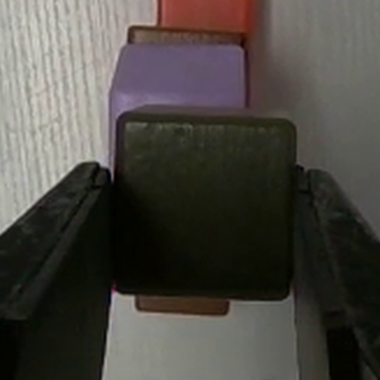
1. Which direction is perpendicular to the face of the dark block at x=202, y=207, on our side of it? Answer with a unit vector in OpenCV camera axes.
(-0.05, 0.16, -0.99)
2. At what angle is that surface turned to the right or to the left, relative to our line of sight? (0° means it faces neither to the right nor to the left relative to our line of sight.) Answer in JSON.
{"direction": "left", "degrees": 2}
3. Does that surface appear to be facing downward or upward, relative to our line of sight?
down
